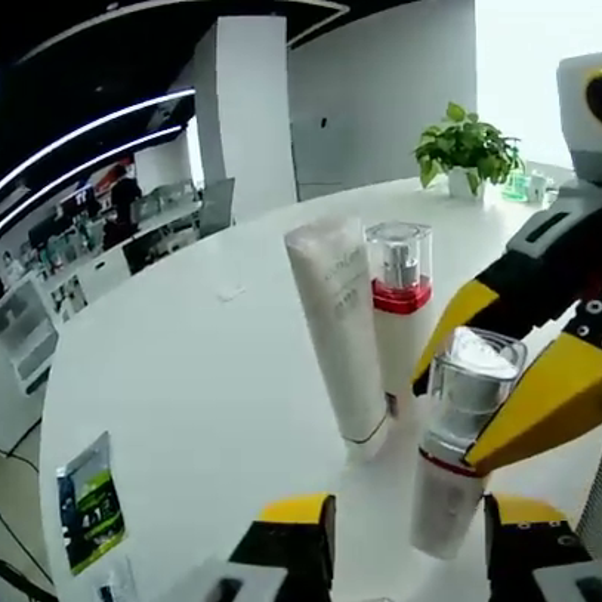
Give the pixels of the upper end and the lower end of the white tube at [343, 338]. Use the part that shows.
[323, 219] and [369, 456]

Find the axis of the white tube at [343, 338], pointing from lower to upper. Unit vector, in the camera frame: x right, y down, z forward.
[-0.22, -0.88, -0.41]

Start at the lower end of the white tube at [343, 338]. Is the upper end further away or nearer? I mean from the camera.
Nearer

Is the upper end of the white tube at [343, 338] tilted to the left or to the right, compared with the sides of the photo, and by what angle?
11 degrees left

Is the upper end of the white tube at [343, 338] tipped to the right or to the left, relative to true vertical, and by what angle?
1 degree left

